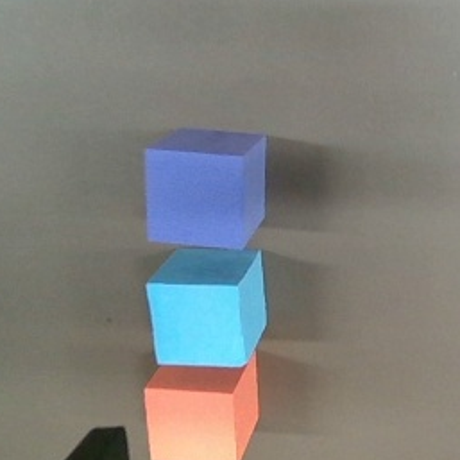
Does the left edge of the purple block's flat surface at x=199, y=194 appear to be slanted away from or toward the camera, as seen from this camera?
away
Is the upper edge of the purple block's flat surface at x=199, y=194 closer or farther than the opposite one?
closer
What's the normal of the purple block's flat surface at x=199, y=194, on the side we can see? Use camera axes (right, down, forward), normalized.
x=-0.29, y=0.37, z=-0.88
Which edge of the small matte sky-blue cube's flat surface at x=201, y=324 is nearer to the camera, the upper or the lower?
upper
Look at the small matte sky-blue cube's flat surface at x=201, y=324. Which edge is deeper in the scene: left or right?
left
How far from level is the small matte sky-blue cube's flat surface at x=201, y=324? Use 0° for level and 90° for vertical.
1°
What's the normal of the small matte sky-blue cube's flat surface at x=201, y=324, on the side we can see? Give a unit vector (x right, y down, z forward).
x=-0.27, y=0.35, z=-0.90
